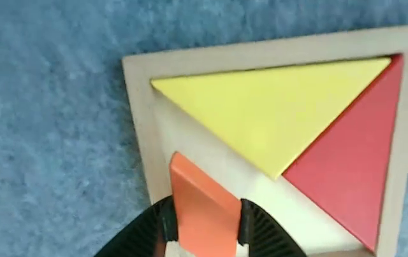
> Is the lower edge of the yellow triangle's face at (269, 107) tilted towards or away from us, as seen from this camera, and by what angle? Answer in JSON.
{"direction": "away", "degrees": 12}
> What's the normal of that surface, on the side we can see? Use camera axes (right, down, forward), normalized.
(0.05, 0.27, -0.96)
